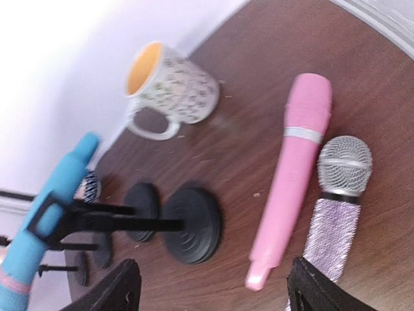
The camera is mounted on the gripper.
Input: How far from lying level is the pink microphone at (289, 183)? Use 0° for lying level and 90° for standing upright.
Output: 4°.
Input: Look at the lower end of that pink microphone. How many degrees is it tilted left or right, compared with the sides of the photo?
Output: 16° left.
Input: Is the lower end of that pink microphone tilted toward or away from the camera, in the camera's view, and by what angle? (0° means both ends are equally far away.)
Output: 3° away.
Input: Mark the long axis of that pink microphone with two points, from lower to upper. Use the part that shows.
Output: (251, 289) and (314, 73)
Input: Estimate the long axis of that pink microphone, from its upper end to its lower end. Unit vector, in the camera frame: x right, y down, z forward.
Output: [-0.27, 0.96, 0.02]
